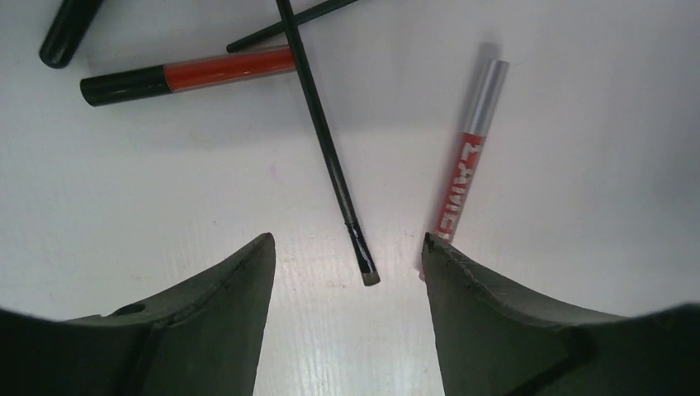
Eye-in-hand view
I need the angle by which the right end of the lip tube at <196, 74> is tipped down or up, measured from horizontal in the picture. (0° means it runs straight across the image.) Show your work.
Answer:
Ends: right <293, 57>; left <82, 93>
Result: 10 deg up
